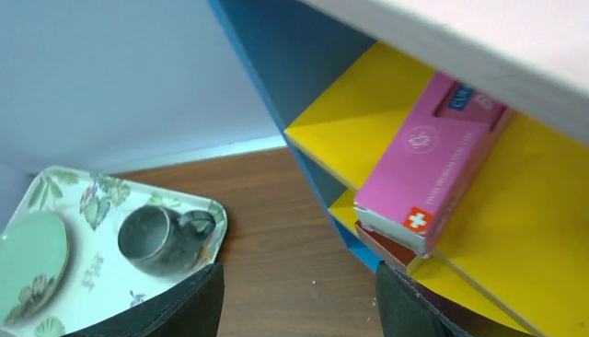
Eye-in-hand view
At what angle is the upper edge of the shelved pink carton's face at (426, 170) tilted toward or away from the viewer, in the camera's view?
Away from the viewer by 29°
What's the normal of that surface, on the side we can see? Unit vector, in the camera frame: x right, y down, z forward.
[-0.32, -0.49, -0.81]
